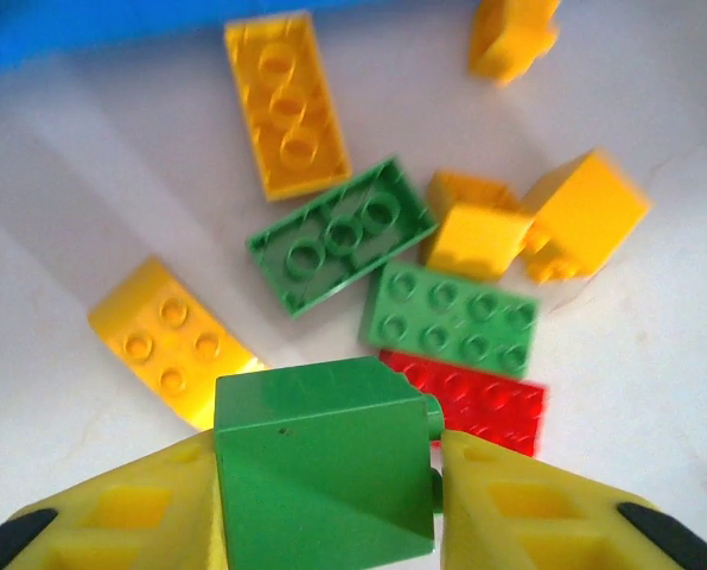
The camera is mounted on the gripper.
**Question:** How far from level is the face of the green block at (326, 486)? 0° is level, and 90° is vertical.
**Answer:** 7°

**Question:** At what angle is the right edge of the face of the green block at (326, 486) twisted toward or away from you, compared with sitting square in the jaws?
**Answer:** 10° away

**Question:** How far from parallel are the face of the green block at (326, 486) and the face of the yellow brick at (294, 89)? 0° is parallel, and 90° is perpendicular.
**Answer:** 7°

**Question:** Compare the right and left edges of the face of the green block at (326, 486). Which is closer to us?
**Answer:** left

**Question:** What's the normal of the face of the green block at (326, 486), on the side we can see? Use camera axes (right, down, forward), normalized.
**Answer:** (0.22, 0.04, -0.98)

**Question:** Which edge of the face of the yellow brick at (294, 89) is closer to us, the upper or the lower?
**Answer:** lower

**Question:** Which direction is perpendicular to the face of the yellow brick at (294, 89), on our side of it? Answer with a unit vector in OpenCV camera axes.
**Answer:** (0.18, -0.07, -0.98)

